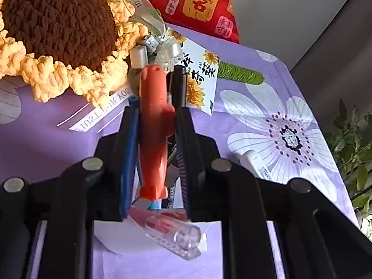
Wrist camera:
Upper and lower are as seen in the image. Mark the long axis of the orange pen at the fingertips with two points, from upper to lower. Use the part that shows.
[154, 64] and [153, 201]
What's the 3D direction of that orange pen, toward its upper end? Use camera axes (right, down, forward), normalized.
x=-0.02, y=-1.00, z=0.02
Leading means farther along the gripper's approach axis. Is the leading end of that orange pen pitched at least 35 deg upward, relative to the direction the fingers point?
yes
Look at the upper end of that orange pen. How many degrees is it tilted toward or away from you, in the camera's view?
away from me by 3 deg
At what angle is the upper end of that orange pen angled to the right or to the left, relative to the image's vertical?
0 deg
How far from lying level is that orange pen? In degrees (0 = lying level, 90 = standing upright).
27 deg
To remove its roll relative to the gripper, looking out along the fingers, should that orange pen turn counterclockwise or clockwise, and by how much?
0 deg
